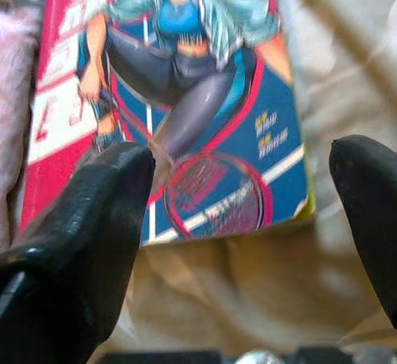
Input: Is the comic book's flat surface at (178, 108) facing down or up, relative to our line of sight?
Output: up
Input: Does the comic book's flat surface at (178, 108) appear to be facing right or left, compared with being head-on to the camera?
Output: left
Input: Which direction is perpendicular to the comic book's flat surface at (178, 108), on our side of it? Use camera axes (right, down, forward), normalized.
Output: x=-0.39, y=-0.26, z=-0.88
